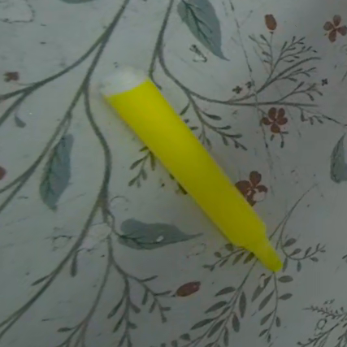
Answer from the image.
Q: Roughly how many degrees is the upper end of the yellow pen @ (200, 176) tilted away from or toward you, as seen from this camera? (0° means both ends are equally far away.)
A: Toward by 27 degrees.
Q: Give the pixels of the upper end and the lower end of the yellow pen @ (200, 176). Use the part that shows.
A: (108, 70) and (281, 269)
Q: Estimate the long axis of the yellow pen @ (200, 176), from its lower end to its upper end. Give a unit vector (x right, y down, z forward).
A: (-0.53, -0.73, -0.43)
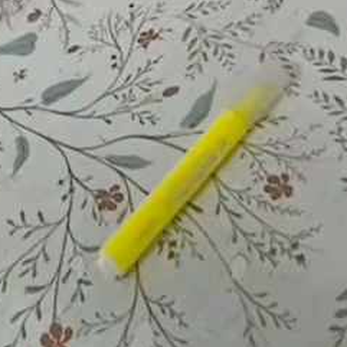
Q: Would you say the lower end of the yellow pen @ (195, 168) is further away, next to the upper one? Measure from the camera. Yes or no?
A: No.
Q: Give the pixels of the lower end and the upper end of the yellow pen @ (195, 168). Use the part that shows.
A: (112, 264) and (278, 72)
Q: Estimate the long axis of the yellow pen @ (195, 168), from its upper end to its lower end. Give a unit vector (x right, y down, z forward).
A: (-0.66, 0.70, -0.27)
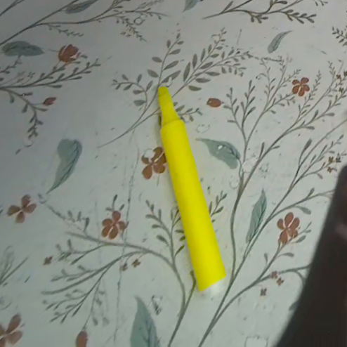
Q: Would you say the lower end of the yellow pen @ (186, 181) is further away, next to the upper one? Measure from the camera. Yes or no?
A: No.
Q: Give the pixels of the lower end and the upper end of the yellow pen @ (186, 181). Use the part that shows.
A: (212, 286) and (161, 86)
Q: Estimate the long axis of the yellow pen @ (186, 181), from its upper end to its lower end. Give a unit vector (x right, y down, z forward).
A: (0.33, 0.92, -0.22)
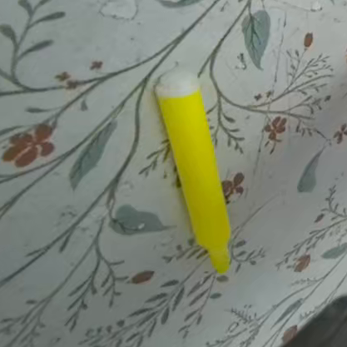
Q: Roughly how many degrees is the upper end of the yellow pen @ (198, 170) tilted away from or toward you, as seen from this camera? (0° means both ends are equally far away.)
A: Toward by 42 degrees.
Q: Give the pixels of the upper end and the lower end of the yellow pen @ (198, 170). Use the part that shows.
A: (172, 70) and (223, 271)
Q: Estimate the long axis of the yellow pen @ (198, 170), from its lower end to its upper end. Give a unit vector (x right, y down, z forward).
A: (-0.22, -0.72, -0.65)
